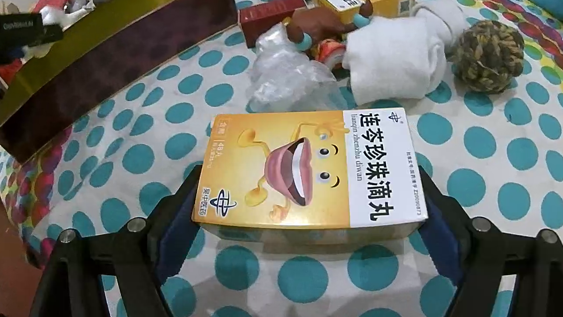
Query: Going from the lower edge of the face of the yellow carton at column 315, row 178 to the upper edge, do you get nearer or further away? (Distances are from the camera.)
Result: Further away
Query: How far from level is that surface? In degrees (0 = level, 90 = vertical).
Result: 4°
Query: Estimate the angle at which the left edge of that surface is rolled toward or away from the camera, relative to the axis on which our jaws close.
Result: Away from the camera by 5°
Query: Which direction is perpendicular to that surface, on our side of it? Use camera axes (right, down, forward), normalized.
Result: (-0.16, -0.45, -0.88)
